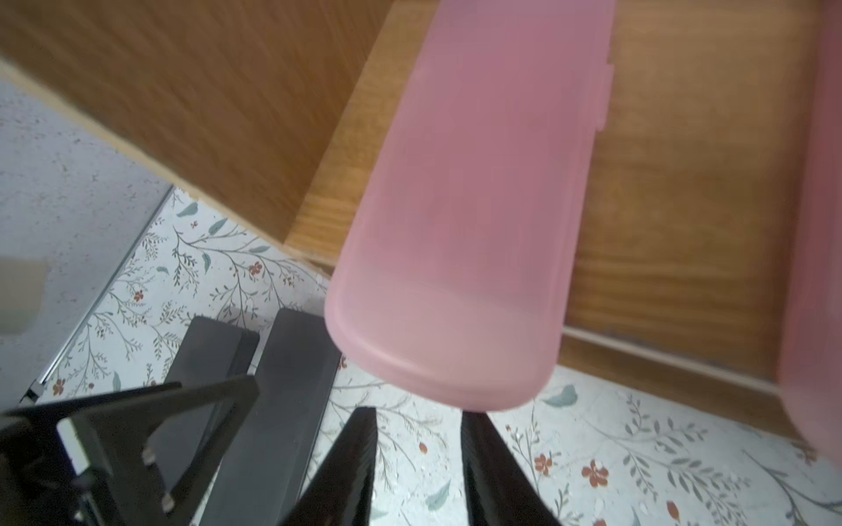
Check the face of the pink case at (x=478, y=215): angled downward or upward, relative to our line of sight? upward
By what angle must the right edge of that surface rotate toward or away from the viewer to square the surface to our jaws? turn it 5° away from the viewer
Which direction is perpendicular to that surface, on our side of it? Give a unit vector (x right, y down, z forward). (-0.08, -0.33, -0.94)
